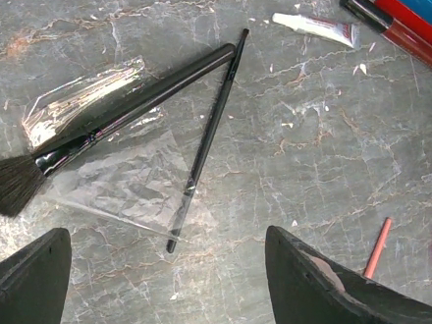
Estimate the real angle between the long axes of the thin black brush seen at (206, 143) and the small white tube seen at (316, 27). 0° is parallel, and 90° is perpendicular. 78 degrees
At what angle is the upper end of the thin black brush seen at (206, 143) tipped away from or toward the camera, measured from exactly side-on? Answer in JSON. {"direction": "away", "degrees": 2}
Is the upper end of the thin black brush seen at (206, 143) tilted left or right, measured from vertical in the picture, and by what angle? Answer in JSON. {"direction": "right", "degrees": 19}
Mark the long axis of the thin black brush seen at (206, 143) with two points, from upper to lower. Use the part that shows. (246, 28) and (167, 252)
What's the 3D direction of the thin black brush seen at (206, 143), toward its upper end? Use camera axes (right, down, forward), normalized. (0.33, -0.94, 0.00)
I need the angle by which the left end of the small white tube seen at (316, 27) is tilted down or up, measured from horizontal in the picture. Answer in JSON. {"direction": "up", "degrees": 12}
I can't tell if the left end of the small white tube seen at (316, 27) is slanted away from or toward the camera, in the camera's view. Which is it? toward
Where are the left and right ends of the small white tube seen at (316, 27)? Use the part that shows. (272, 17) and (362, 37)
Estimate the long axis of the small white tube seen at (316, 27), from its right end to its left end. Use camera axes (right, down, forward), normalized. (-0.94, -0.11, -0.33)
